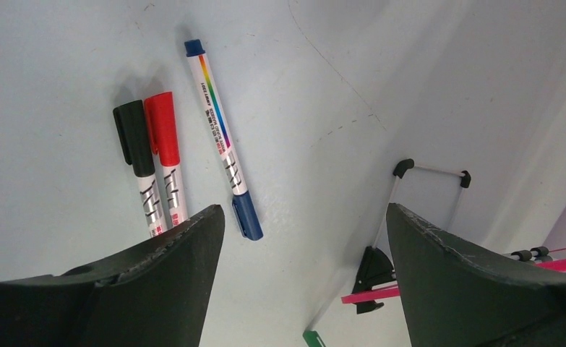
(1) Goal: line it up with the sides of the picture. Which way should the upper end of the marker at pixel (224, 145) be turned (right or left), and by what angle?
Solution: turn it 17 deg right
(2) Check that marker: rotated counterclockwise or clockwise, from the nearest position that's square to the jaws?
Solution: counterclockwise
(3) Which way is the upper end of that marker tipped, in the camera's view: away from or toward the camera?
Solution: toward
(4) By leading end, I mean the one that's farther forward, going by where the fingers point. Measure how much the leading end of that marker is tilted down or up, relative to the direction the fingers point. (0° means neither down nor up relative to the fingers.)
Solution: 70 deg up
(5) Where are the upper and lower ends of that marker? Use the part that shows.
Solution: (192, 40) and (255, 240)
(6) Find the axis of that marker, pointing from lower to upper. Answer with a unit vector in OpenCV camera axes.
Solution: (-0.19, -0.85, -0.48)
